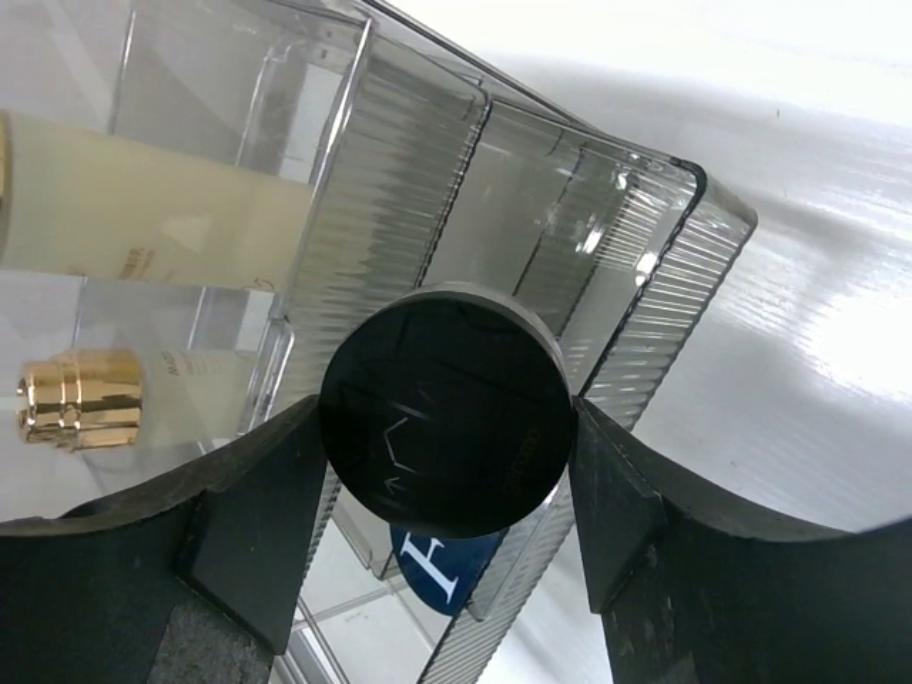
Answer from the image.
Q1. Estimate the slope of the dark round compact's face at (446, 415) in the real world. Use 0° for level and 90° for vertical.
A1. 37°.

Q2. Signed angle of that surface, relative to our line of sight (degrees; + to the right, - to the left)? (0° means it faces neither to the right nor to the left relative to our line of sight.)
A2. -10

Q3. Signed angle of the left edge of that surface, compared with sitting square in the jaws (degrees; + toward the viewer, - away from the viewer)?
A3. -7

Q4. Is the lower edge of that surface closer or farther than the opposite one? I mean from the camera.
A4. Farther.

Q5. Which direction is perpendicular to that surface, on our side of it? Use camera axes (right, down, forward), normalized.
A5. x=-0.16, y=0.20, z=-0.97

